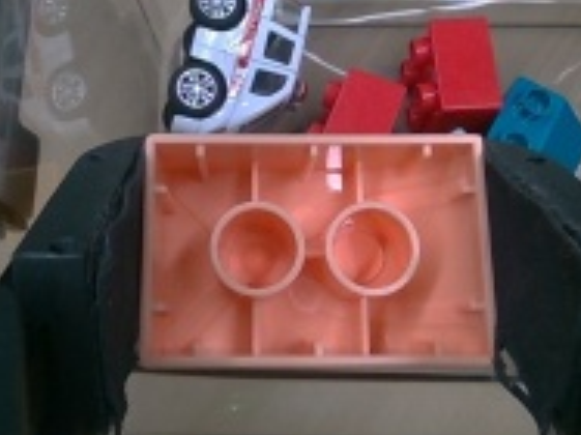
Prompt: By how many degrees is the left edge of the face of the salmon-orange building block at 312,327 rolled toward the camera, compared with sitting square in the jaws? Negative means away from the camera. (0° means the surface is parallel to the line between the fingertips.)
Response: -1

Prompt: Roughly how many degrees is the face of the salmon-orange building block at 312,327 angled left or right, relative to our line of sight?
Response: Right by 4°.

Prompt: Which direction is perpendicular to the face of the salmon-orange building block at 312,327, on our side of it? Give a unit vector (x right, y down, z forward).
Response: x=0.05, y=-0.18, z=-0.98

